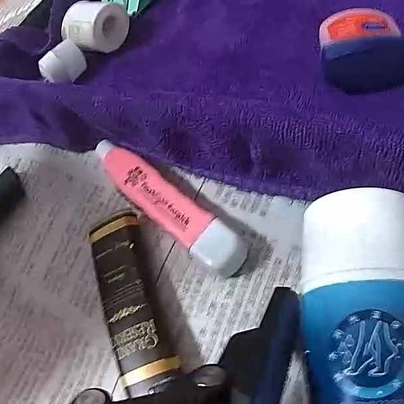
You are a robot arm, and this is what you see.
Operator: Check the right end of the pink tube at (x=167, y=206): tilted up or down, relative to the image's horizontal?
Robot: down
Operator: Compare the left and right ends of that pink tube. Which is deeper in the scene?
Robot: the left end
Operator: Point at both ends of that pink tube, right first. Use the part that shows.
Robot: (x=241, y=265) and (x=97, y=145)
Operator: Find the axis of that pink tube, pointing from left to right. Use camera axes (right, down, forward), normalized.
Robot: [0.66, 0.48, -0.58]
